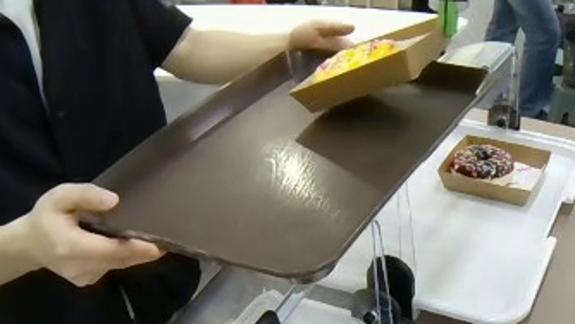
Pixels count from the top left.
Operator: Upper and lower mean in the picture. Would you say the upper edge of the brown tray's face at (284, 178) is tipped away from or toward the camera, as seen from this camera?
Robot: away
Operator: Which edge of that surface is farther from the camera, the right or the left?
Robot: left
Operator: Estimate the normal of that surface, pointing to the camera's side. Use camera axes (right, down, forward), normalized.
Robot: (-0.17, -0.88, -0.45)
